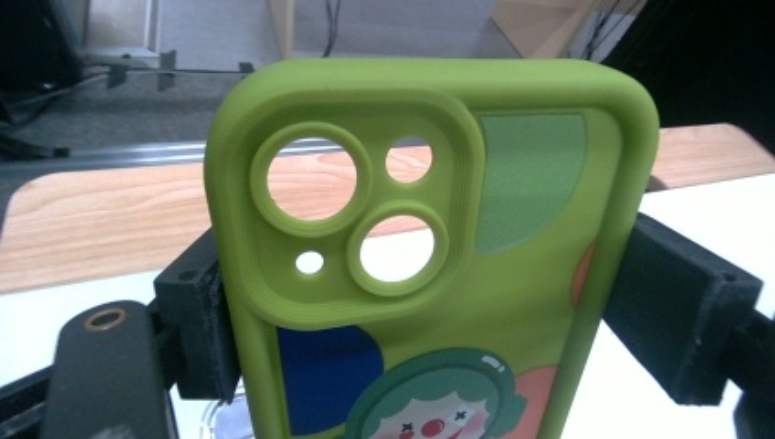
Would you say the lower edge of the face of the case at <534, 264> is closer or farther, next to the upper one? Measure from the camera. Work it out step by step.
Normal (right, down, forward): [0.21, 0.42, -0.88]
Result: farther
